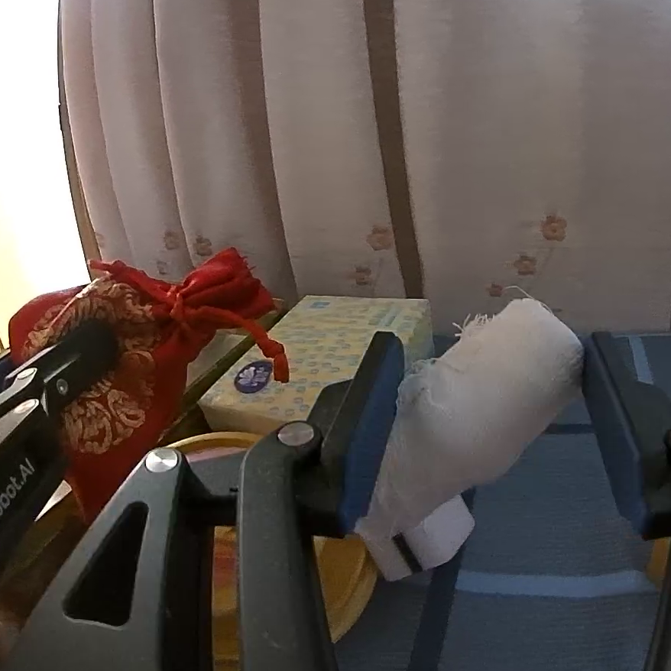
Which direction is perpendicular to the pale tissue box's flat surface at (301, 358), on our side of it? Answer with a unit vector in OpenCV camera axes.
x=-0.21, y=-0.85, z=-0.49
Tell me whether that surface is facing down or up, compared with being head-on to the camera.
up
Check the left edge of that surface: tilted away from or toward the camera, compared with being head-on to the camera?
away
